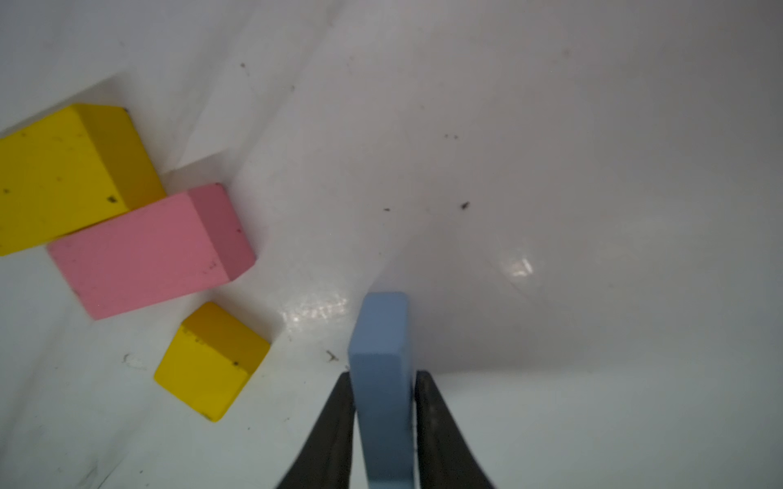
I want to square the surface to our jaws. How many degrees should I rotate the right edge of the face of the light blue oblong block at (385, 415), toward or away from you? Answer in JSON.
{"turn": "away", "degrees": 3}
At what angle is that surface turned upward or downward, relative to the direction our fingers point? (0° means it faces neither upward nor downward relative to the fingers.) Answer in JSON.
{"direction": "up", "degrees": 9}
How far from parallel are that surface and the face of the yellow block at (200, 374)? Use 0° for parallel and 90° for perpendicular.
4°.
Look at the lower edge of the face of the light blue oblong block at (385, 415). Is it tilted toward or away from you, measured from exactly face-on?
Away.
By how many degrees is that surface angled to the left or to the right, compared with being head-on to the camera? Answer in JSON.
{"direction": "left", "degrees": 4}
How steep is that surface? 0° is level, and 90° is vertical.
3°.
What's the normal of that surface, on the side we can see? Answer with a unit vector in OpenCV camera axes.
x=-0.03, y=0.34, z=-0.94
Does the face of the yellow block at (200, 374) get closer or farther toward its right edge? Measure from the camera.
Closer.
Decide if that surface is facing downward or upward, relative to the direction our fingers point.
Up.
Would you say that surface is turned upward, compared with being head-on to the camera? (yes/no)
No.
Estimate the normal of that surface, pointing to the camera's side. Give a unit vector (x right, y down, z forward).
x=-0.09, y=0.29, z=-0.95
